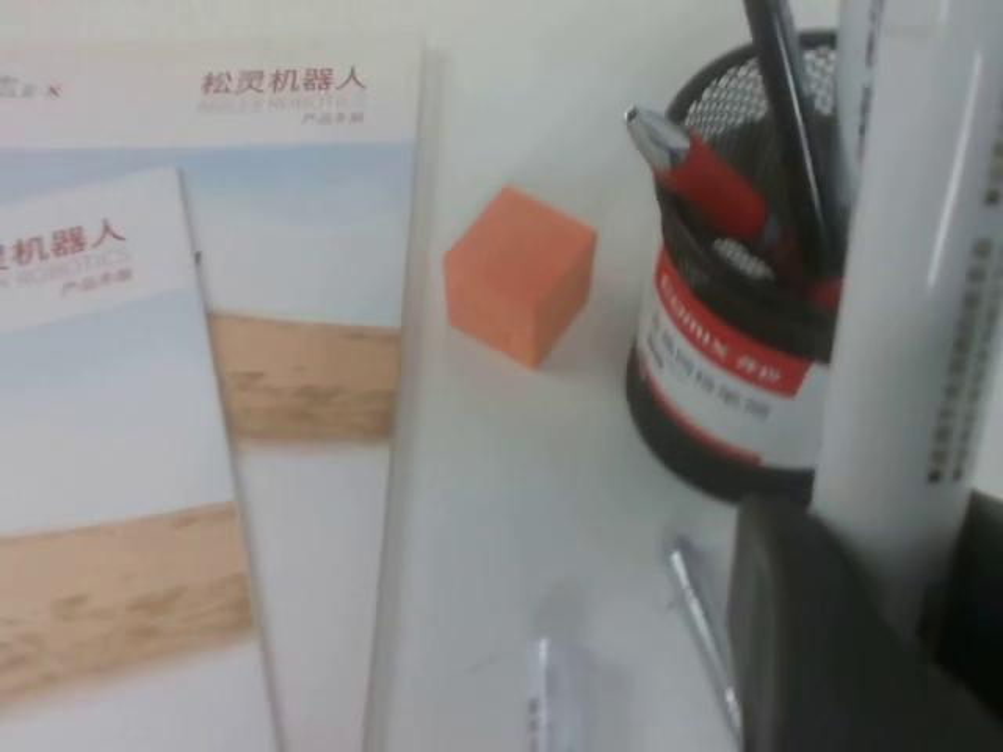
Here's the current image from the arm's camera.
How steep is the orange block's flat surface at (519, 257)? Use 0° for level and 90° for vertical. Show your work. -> Normal (right, down, forward): [-0.09, -0.46, -0.88]
Up: [-0.01, -0.53, -0.85]
Result: 7 degrees
